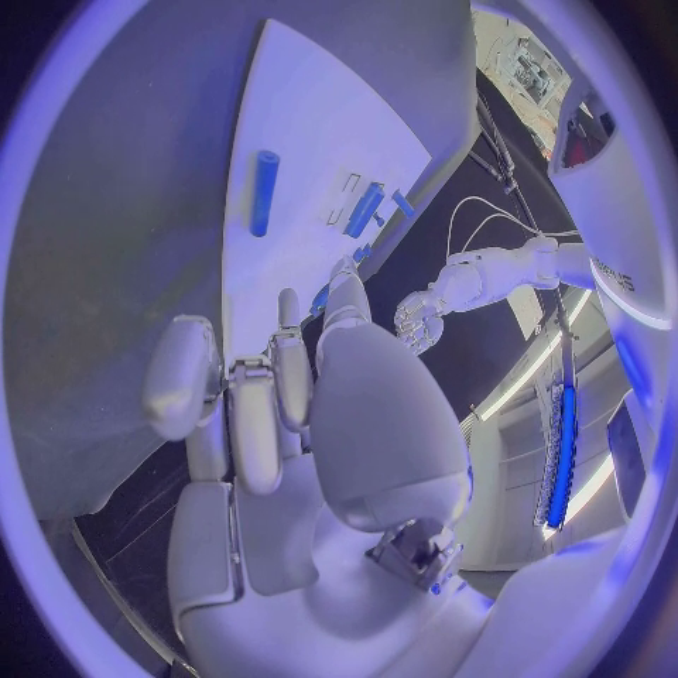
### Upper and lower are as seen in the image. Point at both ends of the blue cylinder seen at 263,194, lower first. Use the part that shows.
257,236 and 270,151

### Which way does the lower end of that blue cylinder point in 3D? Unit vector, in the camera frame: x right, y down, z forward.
(-0.41, 0.44, 0.80)

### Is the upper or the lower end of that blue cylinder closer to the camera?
Upper

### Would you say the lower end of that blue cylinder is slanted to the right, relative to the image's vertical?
No

